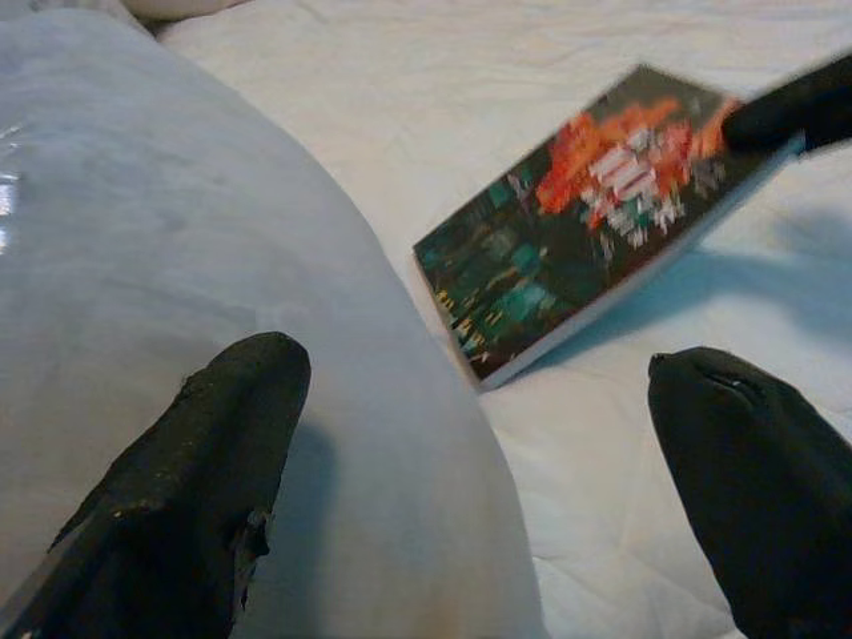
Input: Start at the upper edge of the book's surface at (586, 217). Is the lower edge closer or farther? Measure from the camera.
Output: closer
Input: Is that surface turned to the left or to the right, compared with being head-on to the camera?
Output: to the left
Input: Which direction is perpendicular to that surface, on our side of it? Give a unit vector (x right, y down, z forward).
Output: (-0.62, -0.42, -0.67)
